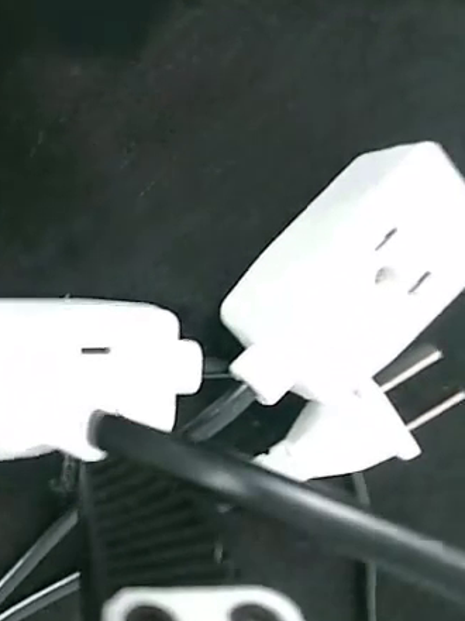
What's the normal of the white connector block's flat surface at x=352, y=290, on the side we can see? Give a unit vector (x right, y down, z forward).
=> x=0.33, y=0.22, z=-0.92
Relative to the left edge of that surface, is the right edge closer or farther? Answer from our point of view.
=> farther
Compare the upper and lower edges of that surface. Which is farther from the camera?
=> lower
